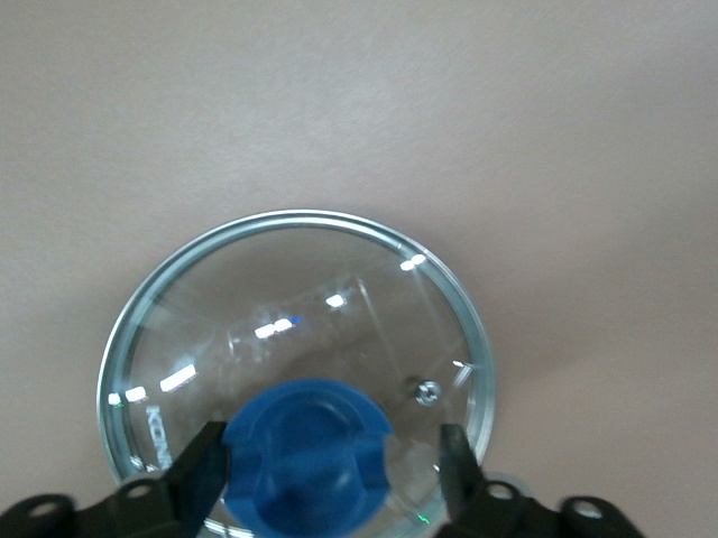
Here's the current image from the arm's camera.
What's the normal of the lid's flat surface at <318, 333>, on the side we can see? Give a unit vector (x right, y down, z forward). (0.11, 0.14, -0.98)
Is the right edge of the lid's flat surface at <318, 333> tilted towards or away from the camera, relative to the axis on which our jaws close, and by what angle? away by 7°
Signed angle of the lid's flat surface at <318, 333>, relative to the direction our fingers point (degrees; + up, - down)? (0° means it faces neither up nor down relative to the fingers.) -4
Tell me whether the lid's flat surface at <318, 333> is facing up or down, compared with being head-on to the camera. down
